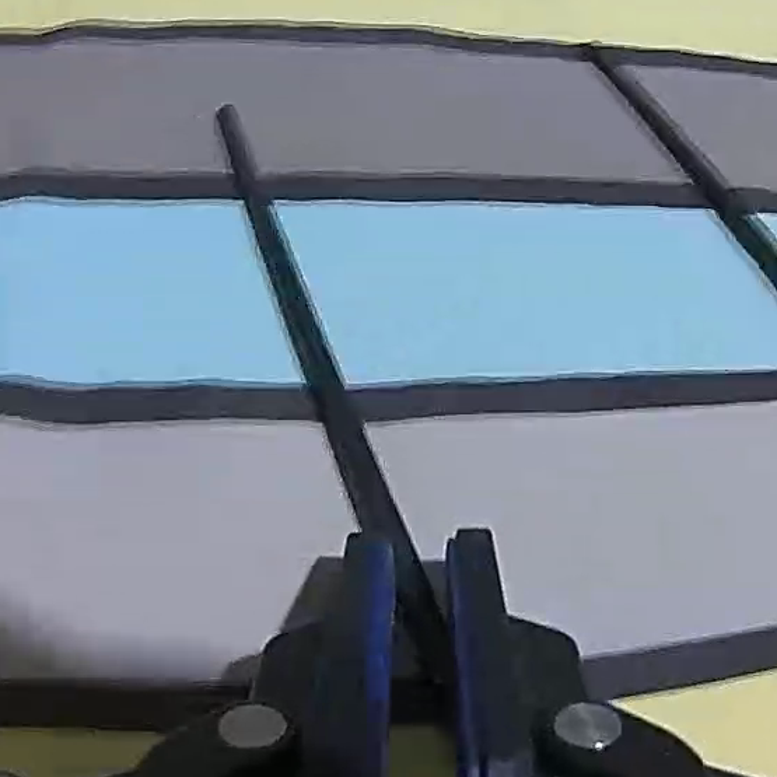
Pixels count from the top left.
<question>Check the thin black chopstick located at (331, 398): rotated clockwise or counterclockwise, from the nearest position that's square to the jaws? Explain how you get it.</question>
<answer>Ends: upper (219, 107); lower (453, 684)
Axis, lower to upper (right, down, forward): (-0.36, -0.81, 0.46)
Fingers: (0.03, -0.33, 0.94)
Result: Counterclockwise.</answer>
